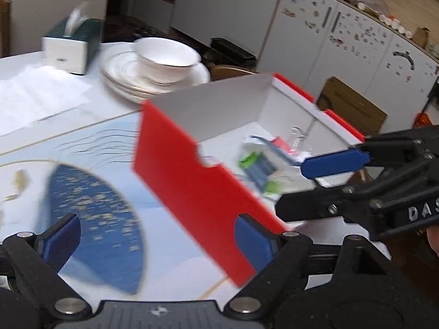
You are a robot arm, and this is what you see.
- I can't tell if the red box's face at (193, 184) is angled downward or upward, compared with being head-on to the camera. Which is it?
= down
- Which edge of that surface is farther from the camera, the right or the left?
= left
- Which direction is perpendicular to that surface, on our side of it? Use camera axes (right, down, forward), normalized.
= [-0.65, 0.32, -0.69]
